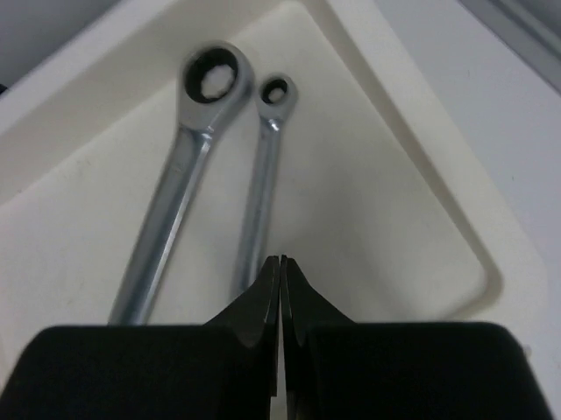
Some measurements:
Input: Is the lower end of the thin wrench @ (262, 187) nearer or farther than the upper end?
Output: nearer
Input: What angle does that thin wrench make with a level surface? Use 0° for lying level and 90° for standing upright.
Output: 1°
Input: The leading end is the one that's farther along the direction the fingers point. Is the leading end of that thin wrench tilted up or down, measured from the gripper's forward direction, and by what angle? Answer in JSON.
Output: {"direction": "up", "degrees": 37}
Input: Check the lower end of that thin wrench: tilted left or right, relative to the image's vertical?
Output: left
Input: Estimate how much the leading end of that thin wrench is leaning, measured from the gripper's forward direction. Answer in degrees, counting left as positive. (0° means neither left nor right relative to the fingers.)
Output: -11
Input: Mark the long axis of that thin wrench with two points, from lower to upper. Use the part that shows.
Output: (244, 296) and (280, 74)
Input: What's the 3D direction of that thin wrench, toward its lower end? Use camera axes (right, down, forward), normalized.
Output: (-0.16, 0.98, -0.09)
